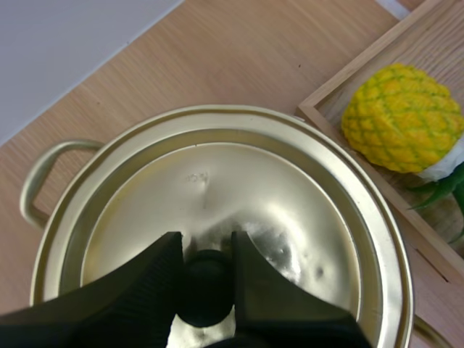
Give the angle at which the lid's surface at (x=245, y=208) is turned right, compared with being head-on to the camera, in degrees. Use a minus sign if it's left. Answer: -2
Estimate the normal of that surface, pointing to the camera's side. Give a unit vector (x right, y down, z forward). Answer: x=-0.08, y=-0.17, z=-0.98
